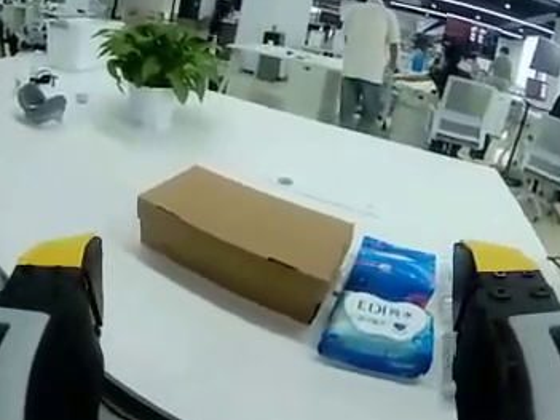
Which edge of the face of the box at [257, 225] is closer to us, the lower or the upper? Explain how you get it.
Normal (right, down, forward): [0.19, -0.83, -0.52]
Result: the lower edge
